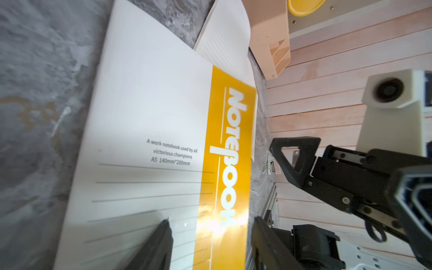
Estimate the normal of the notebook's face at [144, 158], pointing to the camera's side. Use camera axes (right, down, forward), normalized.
[0.72, -0.08, -0.69]

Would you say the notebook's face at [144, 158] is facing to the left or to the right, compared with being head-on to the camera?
To the right.

